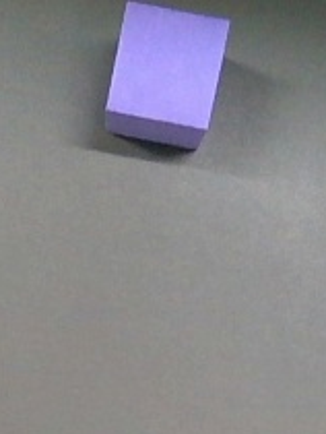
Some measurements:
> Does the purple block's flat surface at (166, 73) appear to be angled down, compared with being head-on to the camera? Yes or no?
no
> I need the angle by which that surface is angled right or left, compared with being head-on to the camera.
3 degrees right
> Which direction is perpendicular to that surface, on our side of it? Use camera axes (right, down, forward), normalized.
[0.04, -0.10, -0.99]
